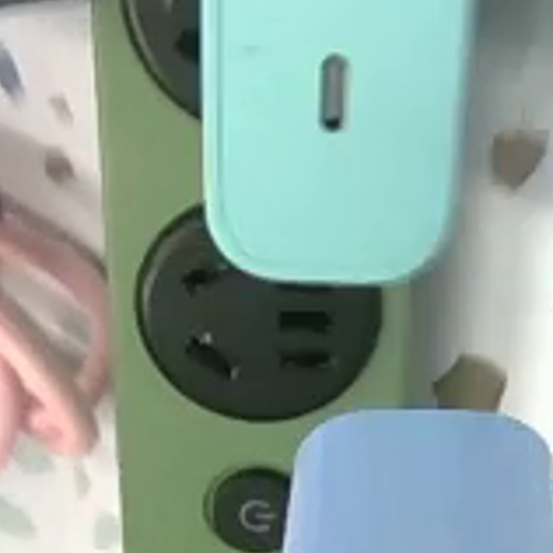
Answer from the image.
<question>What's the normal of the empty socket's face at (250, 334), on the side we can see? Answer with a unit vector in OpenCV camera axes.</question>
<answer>[-0.05, 0.40, -0.91]</answer>
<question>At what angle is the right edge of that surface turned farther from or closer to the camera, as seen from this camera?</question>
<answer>Closer by 4°</answer>
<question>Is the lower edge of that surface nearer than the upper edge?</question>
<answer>No</answer>
